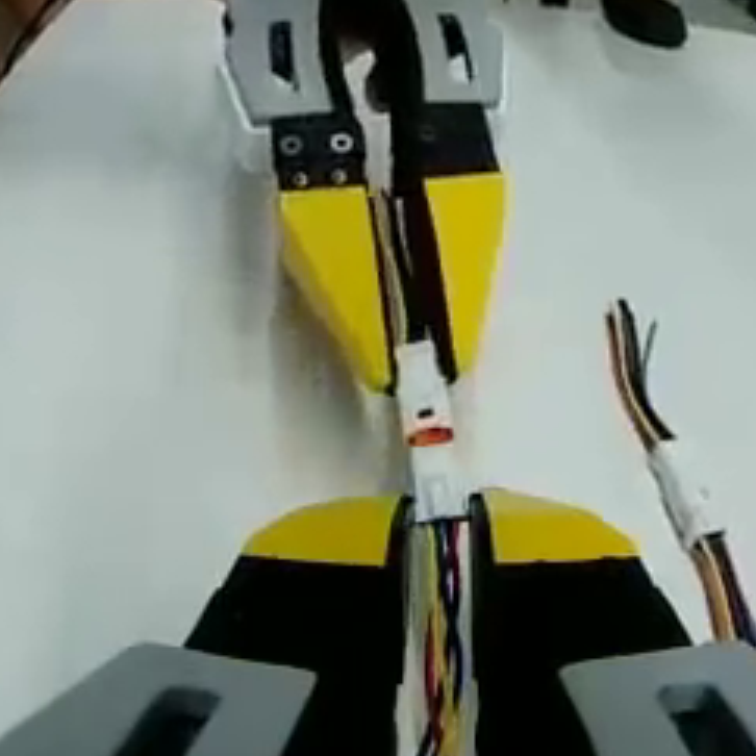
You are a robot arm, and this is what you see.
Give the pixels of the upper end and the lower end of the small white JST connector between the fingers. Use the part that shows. (413,342) and (445,519)
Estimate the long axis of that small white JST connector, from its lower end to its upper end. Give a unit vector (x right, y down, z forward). x=-0.10, y=-0.82, z=0.56
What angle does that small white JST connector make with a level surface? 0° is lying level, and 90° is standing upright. 7 deg
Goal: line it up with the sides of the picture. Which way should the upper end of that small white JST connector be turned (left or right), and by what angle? turn it right by 10 deg
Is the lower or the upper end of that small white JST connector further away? upper
